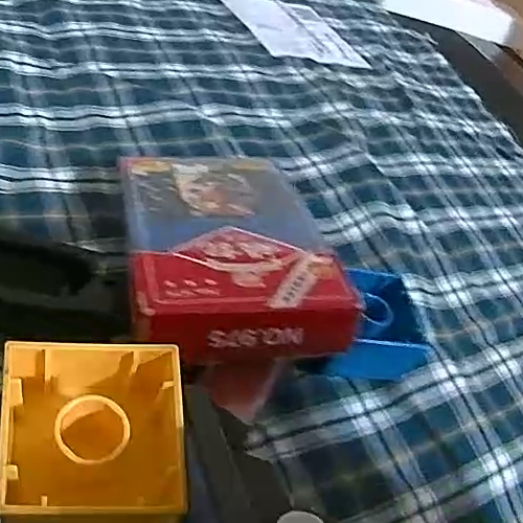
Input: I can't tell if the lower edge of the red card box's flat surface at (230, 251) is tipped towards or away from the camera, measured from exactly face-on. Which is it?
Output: Towards the camera
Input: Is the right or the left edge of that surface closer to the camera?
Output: The left edge
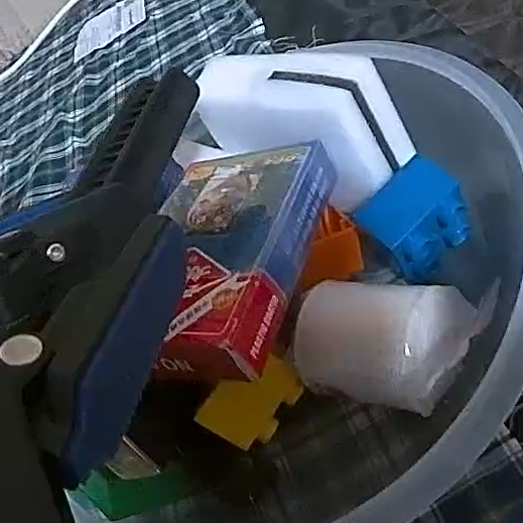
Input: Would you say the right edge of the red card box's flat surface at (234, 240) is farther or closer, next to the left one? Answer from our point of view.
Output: Closer
